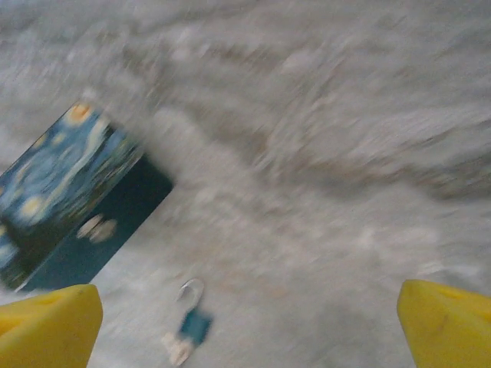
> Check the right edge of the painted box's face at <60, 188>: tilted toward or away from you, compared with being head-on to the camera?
Toward me
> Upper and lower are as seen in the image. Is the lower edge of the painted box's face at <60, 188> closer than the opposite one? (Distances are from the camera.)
Yes
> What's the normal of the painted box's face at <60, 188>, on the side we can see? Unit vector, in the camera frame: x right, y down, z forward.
(-0.23, -0.36, -0.90)
